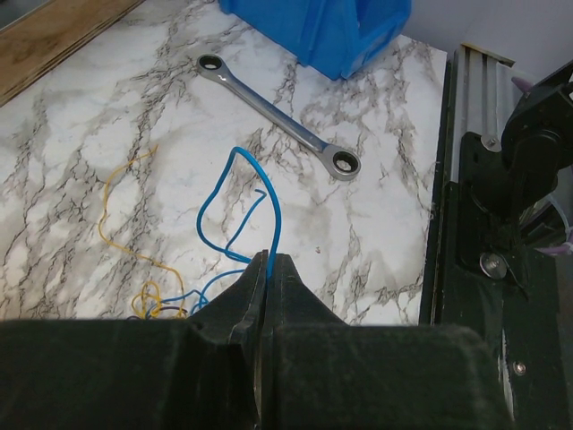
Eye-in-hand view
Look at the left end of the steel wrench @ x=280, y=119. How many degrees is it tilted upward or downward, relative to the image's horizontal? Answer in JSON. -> {"direction": "up", "degrees": 37}
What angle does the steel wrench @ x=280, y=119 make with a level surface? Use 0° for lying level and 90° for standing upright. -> 0 deg
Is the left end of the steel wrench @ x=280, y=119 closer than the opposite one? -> nope
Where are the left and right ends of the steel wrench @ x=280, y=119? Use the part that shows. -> x=198, y=58 and x=356, y=175
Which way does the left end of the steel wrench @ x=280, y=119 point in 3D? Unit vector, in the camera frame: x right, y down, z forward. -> (-0.76, -0.62, 0.19)
